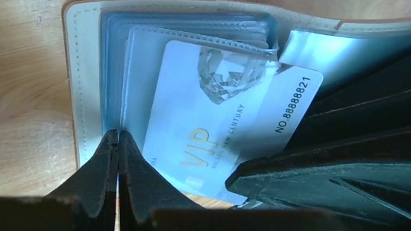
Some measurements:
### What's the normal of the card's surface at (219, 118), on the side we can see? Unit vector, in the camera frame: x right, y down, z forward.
[0.00, 0.50, -0.87]

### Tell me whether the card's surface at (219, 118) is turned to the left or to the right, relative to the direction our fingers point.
Left.

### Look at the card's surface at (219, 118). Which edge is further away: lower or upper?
The lower edge.

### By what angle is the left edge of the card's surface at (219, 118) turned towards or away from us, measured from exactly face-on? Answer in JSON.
{"direction": "towards", "degrees": 2}

